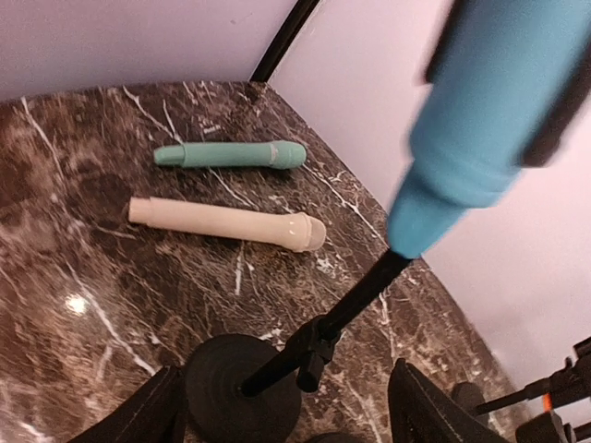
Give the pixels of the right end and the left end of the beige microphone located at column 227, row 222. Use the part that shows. column 325, row 237 and column 128, row 208
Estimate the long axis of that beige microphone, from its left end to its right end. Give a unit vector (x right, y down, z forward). (0.86, 0.14, 0.48)
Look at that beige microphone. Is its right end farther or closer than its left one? farther
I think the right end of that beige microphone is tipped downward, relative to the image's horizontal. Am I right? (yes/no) yes
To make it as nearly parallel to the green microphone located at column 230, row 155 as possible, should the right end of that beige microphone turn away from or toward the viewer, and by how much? turn it 10° away from the viewer
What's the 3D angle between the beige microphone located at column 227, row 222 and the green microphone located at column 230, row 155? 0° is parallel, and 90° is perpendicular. 17°
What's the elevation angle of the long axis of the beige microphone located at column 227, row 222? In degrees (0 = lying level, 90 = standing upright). 4°
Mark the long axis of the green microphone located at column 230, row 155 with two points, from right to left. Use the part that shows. column 306, row 156 and column 154, row 156
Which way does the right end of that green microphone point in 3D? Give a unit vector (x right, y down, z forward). (0.77, -0.11, 0.63)
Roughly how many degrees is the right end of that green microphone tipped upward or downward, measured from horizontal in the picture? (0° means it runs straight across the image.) 0°
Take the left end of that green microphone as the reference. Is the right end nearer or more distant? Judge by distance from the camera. more distant
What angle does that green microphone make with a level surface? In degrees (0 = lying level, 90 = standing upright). 4°
